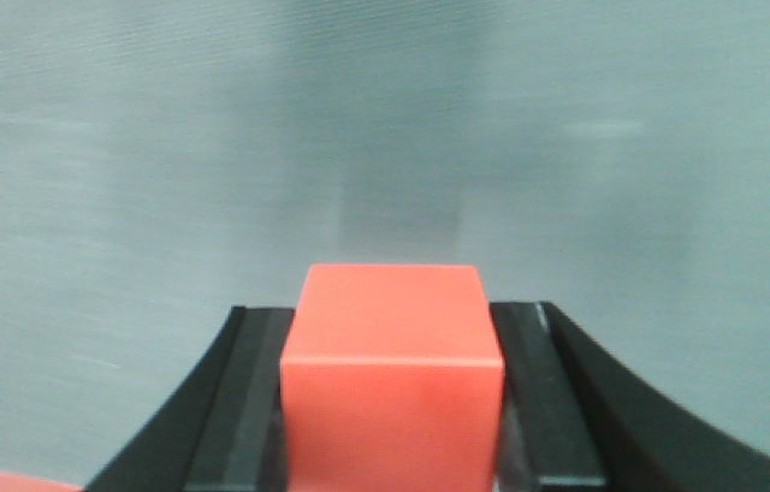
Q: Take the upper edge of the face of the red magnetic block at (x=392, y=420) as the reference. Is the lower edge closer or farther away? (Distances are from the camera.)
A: farther away
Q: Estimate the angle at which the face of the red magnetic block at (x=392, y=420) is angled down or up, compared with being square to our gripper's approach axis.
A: 0°
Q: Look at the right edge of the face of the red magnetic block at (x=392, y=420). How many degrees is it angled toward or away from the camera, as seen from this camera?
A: 0°
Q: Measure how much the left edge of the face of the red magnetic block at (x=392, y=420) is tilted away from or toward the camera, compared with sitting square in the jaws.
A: 1° away
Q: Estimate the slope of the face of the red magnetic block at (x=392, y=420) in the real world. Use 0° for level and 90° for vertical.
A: 13°
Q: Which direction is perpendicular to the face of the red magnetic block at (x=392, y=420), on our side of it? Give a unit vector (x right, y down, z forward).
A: [-0.01, 0.45, -0.89]
